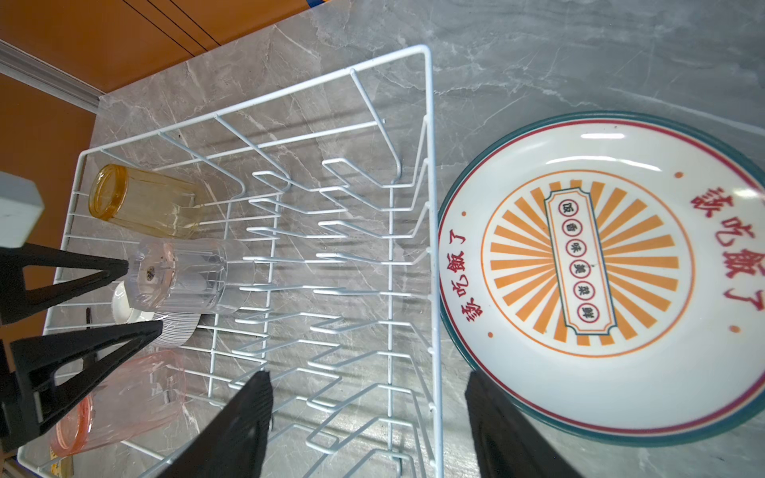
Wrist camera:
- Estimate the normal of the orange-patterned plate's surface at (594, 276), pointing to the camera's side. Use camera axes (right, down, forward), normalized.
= [-0.35, -0.14, -0.93]
